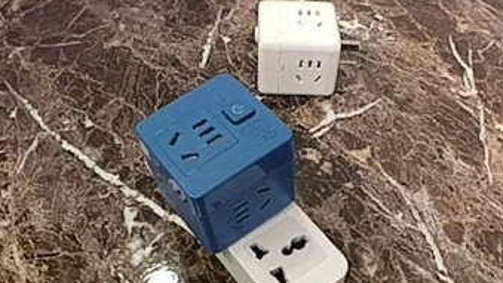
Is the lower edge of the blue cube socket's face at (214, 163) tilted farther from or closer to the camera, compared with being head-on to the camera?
closer
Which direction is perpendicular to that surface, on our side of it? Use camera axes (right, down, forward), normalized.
(-0.07, -0.61, -0.79)
